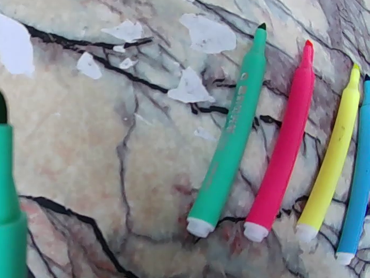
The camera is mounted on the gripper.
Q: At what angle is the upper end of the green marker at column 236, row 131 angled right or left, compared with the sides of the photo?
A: right by 18°
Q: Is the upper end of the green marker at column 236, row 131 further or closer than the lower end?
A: further
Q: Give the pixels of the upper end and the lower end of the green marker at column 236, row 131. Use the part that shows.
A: column 261, row 22 and column 194, row 234
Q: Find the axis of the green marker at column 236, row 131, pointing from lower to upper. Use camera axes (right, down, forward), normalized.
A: (0.37, -0.87, 0.33)
